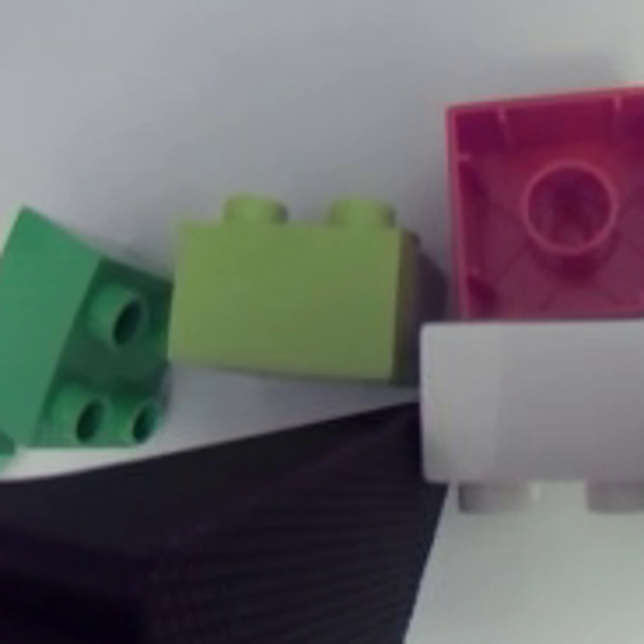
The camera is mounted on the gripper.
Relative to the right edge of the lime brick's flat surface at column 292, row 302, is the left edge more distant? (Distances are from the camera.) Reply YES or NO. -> YES
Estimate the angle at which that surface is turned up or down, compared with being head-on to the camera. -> up by 8°
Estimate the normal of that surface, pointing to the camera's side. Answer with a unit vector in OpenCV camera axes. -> x=-0.34, y=-0.10, z=-0.94
